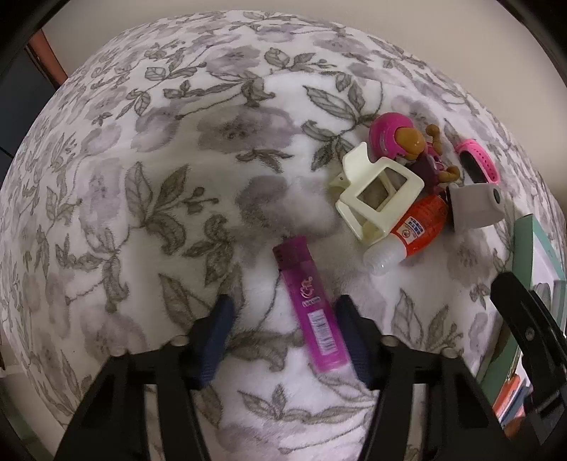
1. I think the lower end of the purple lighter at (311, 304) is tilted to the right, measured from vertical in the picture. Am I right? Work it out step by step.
Ends: lower (335, 368); upper (287, 239)
Result: yes
